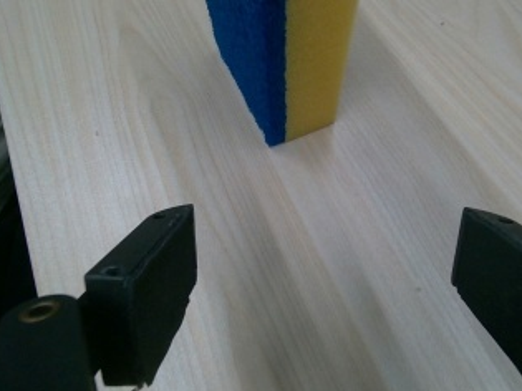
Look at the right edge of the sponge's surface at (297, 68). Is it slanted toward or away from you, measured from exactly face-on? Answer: Away
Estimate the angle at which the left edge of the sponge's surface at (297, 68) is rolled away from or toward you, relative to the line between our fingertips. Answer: Toward by 24 deg
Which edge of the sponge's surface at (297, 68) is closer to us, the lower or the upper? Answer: Upper
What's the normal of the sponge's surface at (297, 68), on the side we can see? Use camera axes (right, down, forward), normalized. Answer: x=0.37, y=0.84, z=-0.40
